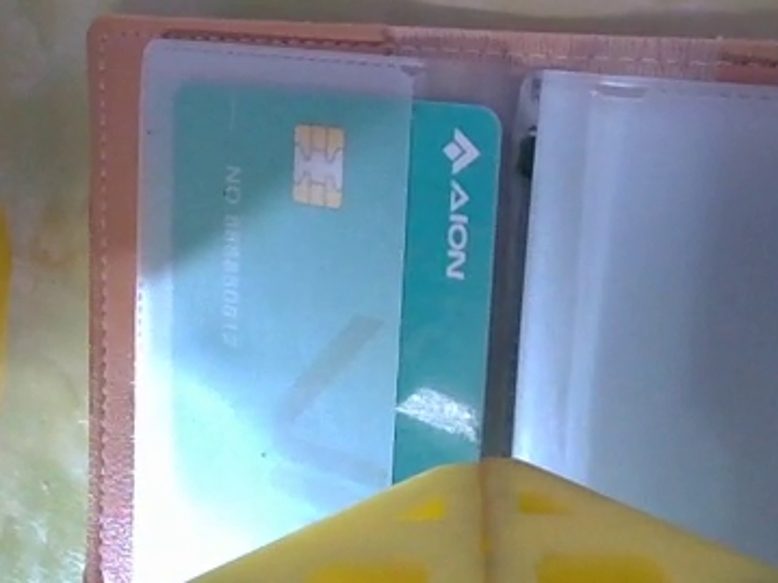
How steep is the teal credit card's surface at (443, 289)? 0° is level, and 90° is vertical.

1 deg

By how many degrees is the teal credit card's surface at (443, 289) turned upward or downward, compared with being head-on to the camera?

13 deg down

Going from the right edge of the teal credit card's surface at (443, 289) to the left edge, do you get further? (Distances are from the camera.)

yes

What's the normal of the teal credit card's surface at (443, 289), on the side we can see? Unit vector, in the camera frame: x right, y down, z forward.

x=-0.53, y=0.20, z=-0.82

